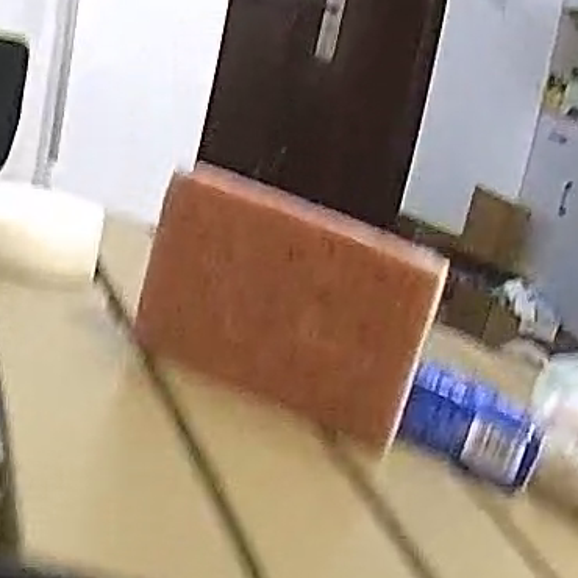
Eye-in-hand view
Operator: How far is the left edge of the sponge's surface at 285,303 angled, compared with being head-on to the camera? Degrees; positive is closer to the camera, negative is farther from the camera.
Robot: -11
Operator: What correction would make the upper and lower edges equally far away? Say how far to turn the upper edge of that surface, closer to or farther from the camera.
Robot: turn it farther from the camera by 5 degrees
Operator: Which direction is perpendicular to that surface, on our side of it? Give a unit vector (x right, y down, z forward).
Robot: (-0.18, 0.08, -0.98)
